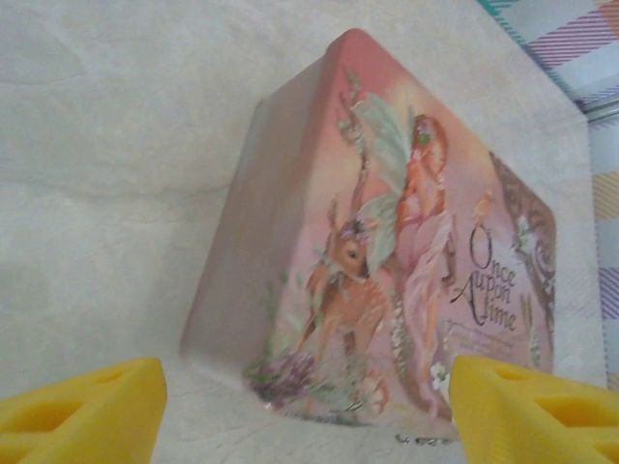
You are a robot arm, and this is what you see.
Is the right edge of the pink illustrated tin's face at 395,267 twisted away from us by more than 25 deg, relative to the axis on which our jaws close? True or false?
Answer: True
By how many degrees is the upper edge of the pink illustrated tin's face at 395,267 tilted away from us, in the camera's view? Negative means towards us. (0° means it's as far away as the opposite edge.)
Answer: 5
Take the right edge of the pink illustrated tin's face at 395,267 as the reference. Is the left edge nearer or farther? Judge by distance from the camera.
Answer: Nearer
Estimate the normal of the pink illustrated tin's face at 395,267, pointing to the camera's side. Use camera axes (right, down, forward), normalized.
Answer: (0.62, -0.12, -0.78)
